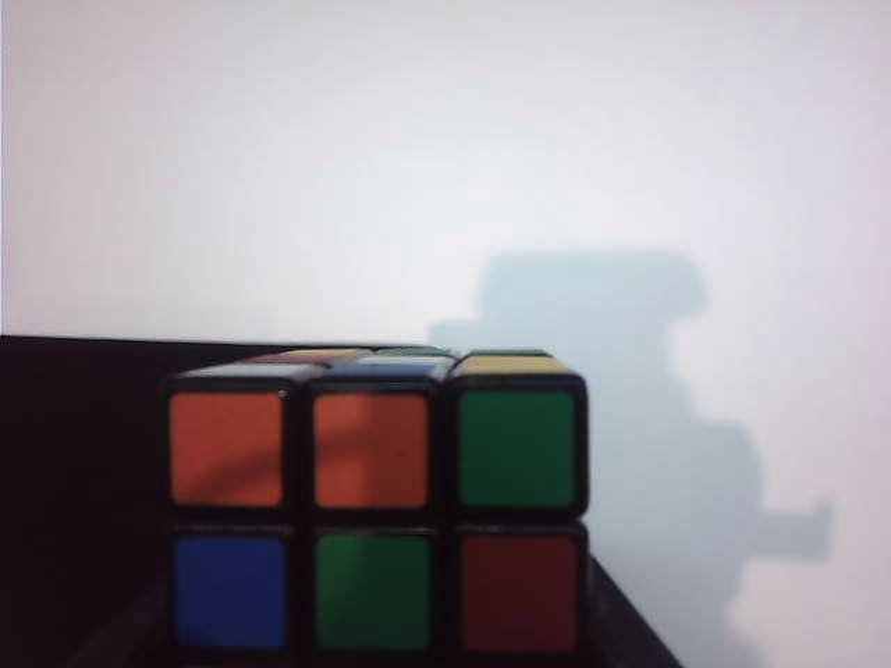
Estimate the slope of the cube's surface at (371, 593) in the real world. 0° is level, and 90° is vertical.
8°

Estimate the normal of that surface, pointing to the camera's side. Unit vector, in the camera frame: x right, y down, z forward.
x=-0.06, y=-0.03, z=-1.00

